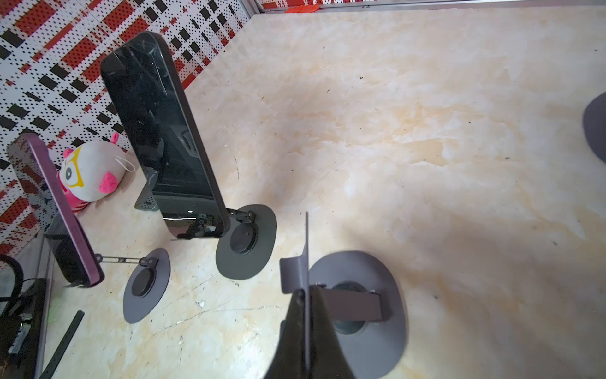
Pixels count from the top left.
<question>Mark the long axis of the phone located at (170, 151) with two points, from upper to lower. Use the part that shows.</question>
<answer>(119, 31) and (208, 242)</answer>
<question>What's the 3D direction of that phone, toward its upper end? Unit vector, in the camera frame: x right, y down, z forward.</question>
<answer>[-0.27, -0.92, -0.27]</answer>
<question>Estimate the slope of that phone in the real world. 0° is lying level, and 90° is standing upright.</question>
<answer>49 degrees</answer>
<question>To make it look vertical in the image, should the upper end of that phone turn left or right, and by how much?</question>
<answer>turn it right by 23 degrees</answer>
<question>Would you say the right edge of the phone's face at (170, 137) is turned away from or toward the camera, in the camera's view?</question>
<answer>toward</answer>
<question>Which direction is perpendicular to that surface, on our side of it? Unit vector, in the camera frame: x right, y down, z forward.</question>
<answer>[-0.33, 0.36, -0.87]</answer>
